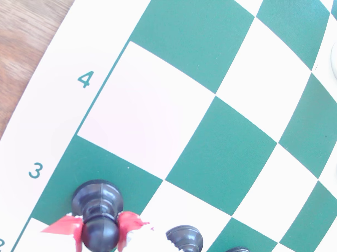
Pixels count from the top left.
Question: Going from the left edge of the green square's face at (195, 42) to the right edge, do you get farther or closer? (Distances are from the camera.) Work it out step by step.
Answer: Normal (right, down, forward): x=0.26, y=0.24, z=-0.94
Result: Farther.

